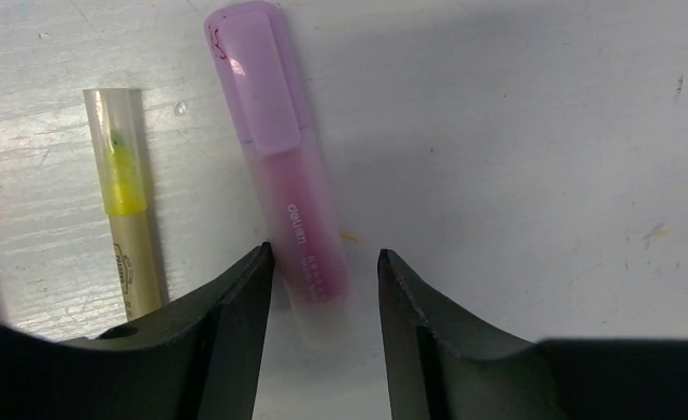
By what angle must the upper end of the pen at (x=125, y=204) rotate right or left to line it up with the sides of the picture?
Turn it right by 10°.

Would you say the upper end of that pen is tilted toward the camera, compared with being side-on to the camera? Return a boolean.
True

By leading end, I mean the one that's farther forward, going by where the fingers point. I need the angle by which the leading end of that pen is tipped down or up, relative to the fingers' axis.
Up by 57°.

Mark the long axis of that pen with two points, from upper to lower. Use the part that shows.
(x=106, y=88) and (x=144, y=316)

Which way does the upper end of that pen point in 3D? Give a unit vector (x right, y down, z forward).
x=-0.01, y=-0.95, z=-0.30

